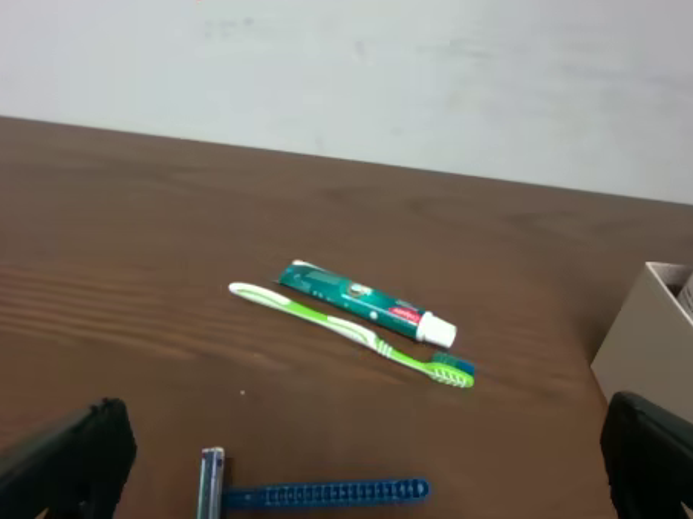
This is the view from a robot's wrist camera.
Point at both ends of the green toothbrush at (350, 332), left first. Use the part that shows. (231, 281) and (472, 385)
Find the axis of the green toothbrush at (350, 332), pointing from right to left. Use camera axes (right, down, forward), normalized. (-0.89, -0.34, 0.32)
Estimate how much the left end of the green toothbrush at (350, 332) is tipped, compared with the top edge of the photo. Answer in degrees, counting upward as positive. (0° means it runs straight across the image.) 23
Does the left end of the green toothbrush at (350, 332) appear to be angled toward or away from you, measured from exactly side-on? away from me
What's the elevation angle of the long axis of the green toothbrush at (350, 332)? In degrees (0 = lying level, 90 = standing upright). 0°
